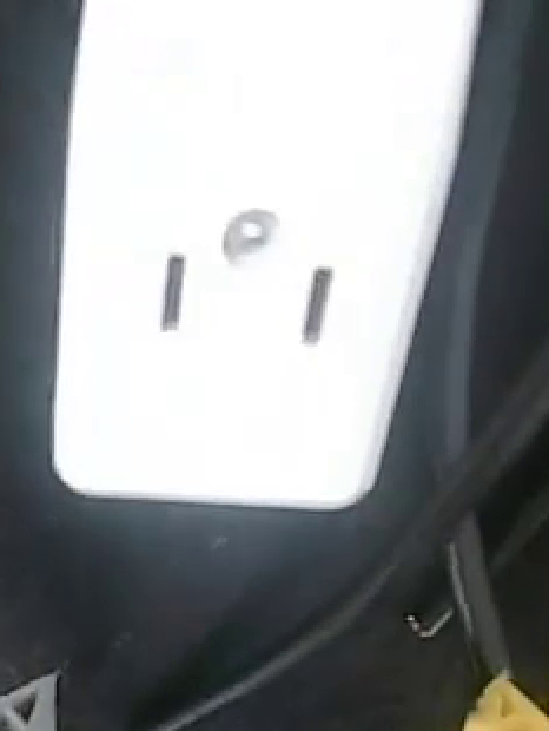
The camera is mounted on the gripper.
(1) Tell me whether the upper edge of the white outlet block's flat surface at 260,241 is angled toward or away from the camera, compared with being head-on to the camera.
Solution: Toward the camera.
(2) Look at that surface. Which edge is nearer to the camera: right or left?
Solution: The left edge.
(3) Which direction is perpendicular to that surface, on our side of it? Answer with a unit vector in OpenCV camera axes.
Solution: [0.19, 0.37, -0.91]
